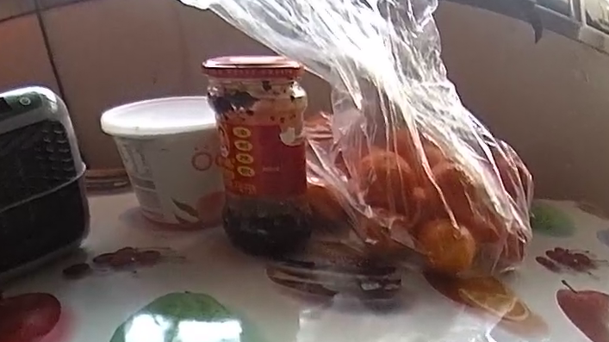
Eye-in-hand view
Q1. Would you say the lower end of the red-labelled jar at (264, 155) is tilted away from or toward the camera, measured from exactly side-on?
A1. away

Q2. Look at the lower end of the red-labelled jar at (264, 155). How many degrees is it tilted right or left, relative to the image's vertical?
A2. right by 5 deg

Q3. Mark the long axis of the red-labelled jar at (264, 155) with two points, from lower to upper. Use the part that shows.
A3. (270, 255) and (252, 56)

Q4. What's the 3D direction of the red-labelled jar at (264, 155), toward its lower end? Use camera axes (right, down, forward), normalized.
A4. x=-0.02, y=0.95, z=0.32

